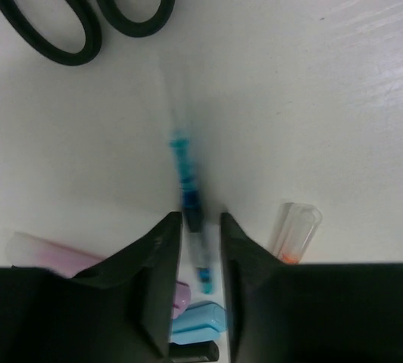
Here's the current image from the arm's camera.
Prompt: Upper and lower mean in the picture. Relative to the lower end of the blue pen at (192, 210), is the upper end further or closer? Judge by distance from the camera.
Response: Closer

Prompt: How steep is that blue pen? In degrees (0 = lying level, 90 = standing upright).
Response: 0°

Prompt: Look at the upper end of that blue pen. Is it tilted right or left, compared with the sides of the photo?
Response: Left

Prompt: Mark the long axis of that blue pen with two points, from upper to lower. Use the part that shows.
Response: (178, 129) and (207, 293)

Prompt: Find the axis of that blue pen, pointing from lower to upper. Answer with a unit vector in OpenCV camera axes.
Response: (-0.11, -0.78, -0.61)

